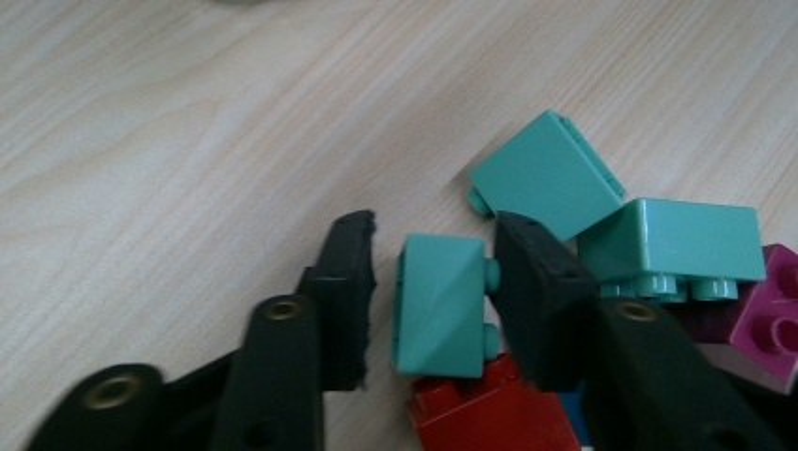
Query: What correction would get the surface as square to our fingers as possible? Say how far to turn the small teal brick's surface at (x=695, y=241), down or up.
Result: turn it 31° down
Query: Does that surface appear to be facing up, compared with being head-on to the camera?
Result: yes
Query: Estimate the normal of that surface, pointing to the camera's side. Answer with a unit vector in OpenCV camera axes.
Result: (0.04, -0.24, -0.97)
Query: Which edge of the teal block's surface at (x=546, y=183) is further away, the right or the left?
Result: left
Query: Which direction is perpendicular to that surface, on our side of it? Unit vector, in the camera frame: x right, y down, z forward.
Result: (-0.52, 0.17, -0.84)
